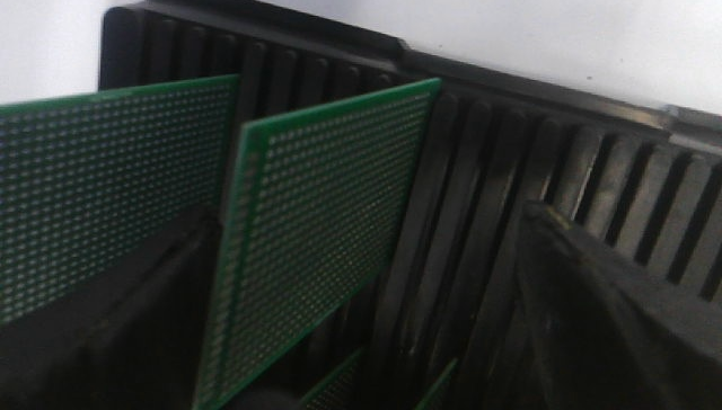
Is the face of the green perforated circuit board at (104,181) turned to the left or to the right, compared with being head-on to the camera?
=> To the right
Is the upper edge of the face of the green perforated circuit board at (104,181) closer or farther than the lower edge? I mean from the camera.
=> Closer
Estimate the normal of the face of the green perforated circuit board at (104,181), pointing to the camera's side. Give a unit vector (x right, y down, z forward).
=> x=0.83, y=0.38, z=-0.42
